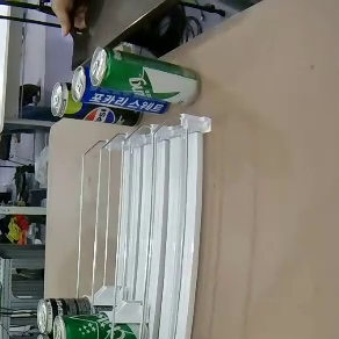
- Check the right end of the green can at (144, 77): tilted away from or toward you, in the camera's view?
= Away.
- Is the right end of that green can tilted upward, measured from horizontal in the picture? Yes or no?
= No.
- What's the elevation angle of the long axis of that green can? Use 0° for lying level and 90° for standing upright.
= 84 degrees.
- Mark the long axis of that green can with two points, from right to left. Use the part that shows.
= (198, 91) and (90, 65)
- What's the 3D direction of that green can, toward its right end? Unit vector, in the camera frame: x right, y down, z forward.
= x=0.88, y=0.15, z=0.46
